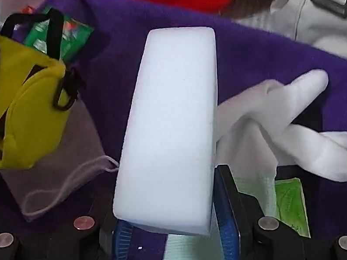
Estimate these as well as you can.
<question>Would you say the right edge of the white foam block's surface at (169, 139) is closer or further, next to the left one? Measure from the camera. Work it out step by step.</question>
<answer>Normal (right, down, forward): (-0.15, -0.39, -0.91)
Result: Closer</answer>
